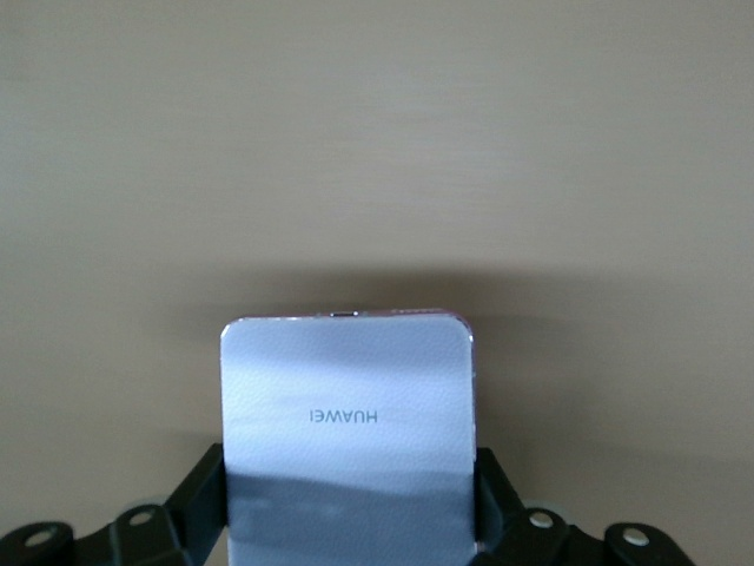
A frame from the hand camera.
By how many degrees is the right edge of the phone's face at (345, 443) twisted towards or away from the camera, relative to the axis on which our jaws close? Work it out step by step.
Normal (right, down, forward): x=-0.09, y=-0.01, z=-1.00
Line between the fingertips: x=1.00, y=-0.02, z=-0.01
Result: towards the camera by 5 degrees
